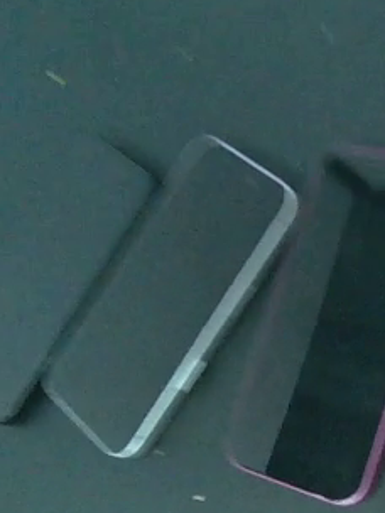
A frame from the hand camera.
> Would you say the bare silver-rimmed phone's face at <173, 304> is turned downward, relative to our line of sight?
No.
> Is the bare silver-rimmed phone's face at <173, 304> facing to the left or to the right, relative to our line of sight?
Left.
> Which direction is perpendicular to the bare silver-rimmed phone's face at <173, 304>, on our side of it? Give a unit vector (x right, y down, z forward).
(-0.65, -0.33, -0.68)
